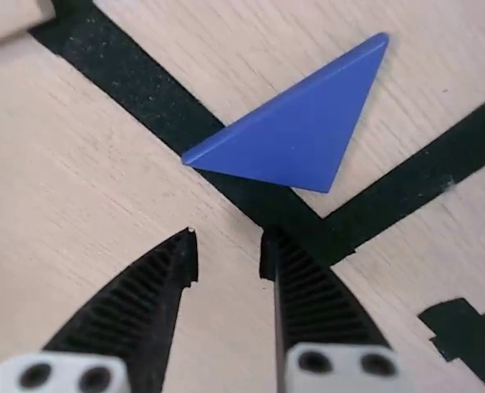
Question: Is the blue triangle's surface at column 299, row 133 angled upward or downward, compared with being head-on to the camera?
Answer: Down

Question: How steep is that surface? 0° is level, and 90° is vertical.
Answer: 3°

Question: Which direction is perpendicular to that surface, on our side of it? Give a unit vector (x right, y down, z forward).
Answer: [-0.03, 0.56, -0.83]

